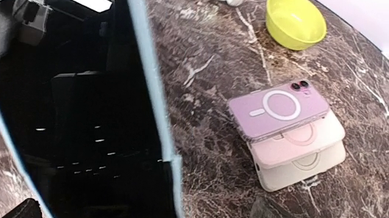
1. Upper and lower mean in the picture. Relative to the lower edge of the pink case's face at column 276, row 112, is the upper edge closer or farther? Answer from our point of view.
farther
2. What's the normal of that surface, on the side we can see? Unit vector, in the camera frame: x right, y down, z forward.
(0.02, -0.64, -0.77)
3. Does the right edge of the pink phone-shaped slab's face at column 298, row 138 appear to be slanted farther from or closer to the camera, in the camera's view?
farther from the camera
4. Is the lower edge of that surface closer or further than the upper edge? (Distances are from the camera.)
closer
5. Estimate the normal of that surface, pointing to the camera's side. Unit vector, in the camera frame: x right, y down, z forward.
(0.08, -0.56, -0.82)
